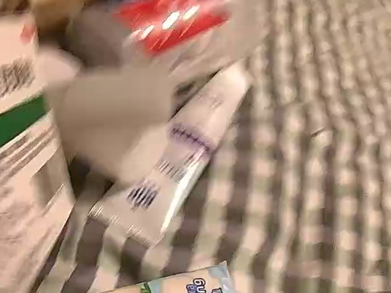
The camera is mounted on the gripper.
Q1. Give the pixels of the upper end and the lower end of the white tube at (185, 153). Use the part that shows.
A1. (243, 66) and (126, 241)

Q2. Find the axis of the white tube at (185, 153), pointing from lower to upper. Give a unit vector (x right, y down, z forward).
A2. x=0.45, y=-0.69, z=0.56

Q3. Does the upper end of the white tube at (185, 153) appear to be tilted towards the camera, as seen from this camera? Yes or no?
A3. No.

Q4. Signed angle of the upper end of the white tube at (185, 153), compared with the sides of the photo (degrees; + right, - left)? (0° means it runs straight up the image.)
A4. 34

